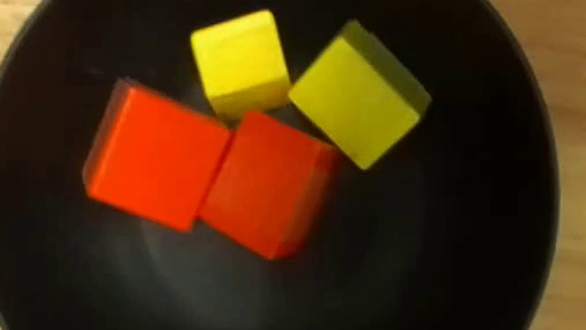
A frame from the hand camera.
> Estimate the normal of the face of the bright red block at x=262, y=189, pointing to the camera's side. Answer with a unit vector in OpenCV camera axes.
x=-0.01, y=0.08, z=-1.00
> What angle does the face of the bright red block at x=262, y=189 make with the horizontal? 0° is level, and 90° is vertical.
2°
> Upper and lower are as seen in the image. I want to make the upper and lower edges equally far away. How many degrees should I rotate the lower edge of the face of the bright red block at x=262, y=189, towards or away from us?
turn it 6° towards us
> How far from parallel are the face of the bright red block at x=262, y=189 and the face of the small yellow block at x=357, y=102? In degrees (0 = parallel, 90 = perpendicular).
20°
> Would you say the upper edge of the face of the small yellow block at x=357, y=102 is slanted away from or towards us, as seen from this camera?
towards
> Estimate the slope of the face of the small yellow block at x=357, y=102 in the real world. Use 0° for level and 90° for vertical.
21°
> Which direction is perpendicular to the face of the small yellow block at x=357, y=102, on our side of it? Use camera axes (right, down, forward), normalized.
x=-0.16, y=0.38, z=-0.91
